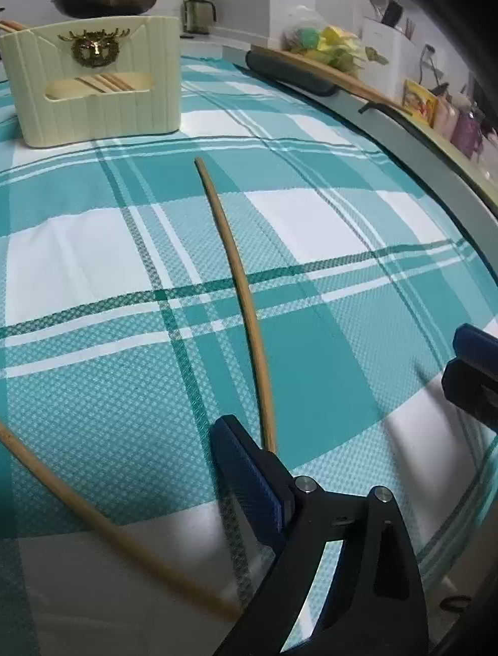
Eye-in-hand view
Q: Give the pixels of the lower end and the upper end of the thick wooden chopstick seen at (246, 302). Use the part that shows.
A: (271, 454) and (196, 157)
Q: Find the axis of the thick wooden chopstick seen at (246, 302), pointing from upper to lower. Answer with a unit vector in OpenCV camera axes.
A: (0.19, 0.84, -0.50)
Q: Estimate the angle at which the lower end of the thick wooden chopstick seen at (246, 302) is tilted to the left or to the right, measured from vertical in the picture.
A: 14 deg right.
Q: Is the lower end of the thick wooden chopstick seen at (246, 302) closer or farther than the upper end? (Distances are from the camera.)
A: Closer.
